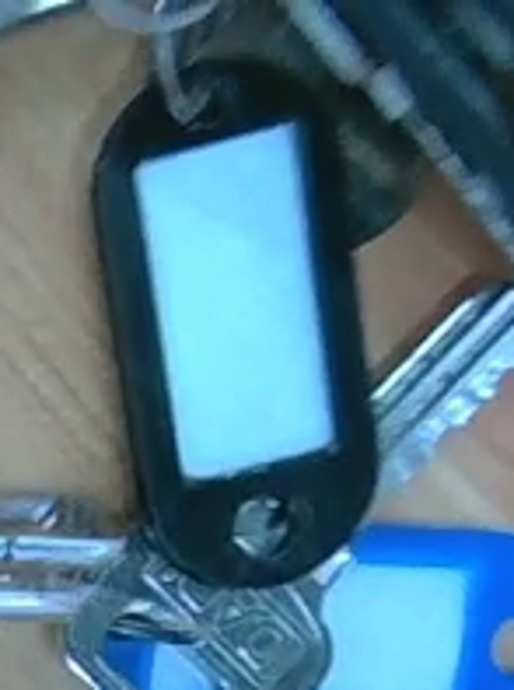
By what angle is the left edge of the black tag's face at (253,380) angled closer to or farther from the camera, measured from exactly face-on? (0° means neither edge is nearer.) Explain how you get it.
Normal (right, down, forward): x=0.41, y=-0.04, z=-0.91
Result: Closer by 24 degrees
